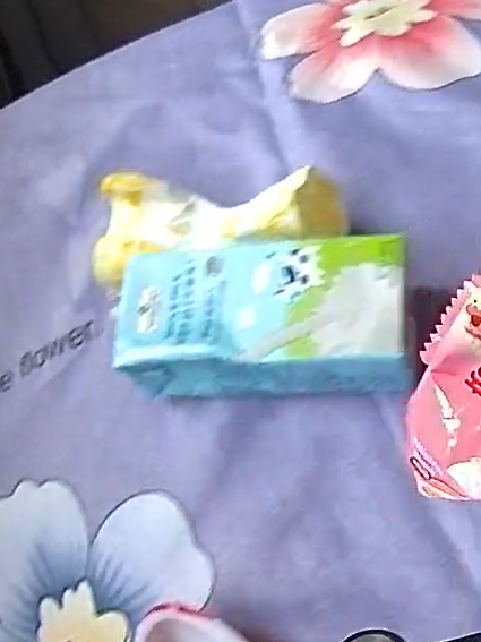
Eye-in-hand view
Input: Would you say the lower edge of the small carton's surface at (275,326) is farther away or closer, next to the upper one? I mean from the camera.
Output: Closer.
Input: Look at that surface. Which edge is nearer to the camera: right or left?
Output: The right edge.
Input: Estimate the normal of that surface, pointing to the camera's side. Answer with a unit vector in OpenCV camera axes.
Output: x=-0.35, y=-0.41, z=-0.84
